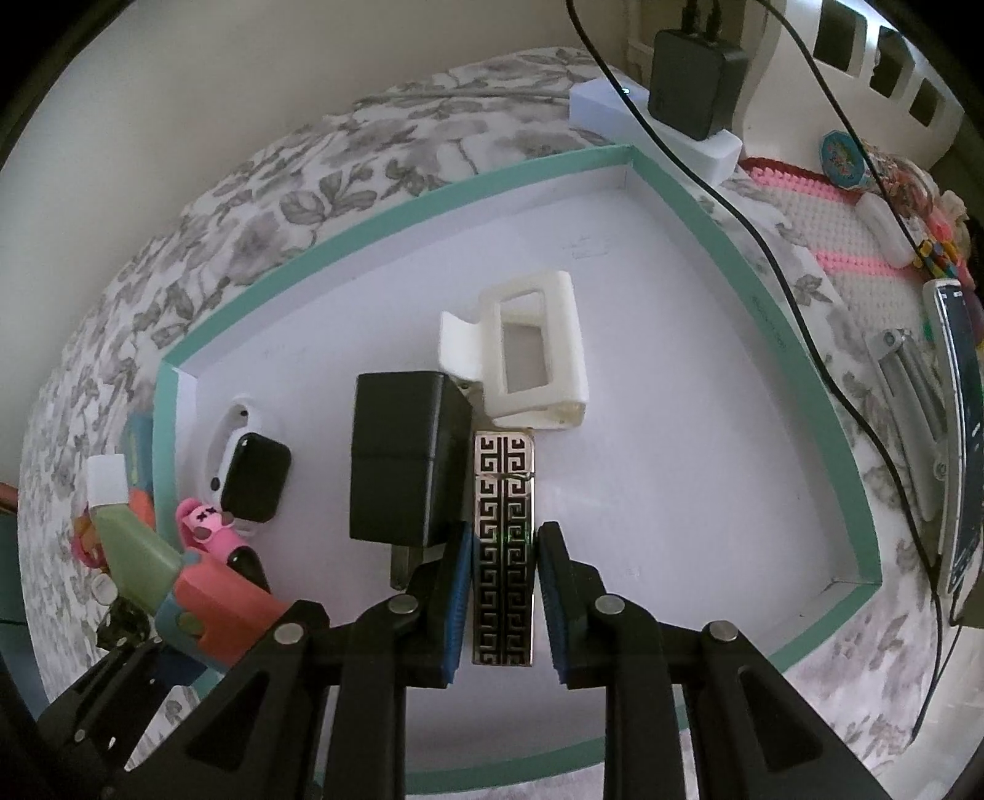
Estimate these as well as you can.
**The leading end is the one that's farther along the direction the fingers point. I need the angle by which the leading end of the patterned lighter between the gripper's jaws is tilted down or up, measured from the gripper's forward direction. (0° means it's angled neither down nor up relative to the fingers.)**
up by 63°

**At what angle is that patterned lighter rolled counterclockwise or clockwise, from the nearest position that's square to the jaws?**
clockwise by 1°

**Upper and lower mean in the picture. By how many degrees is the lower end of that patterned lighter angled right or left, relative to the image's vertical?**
left by 1°

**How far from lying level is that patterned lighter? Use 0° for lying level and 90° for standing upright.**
2°

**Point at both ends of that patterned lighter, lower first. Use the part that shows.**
(502, 666) and (505, 431)

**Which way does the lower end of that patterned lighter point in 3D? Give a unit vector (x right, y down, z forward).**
[-0.02, 0.95, -0.30]

